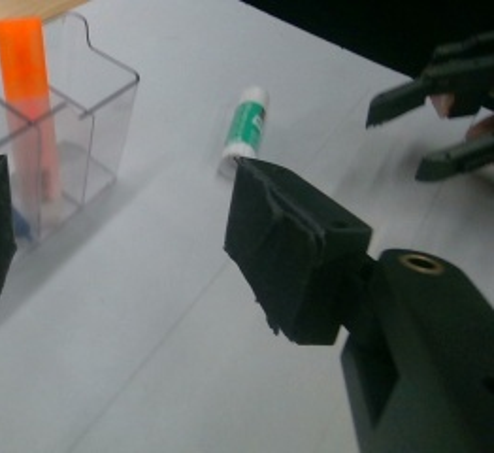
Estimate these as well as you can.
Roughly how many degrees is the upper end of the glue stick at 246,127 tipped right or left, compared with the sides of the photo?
18° right
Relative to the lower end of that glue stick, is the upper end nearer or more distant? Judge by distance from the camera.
More distant
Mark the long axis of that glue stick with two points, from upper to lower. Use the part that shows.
259,88 and 234,164
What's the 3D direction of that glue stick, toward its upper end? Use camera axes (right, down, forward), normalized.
[0.18, -0.72, 0.67]
